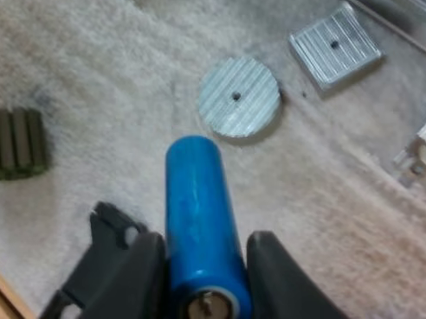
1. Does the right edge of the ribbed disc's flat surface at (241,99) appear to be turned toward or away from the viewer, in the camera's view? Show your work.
Normal (right, down, forward): [-0.23, -0.20, -0.95]
Result: toward
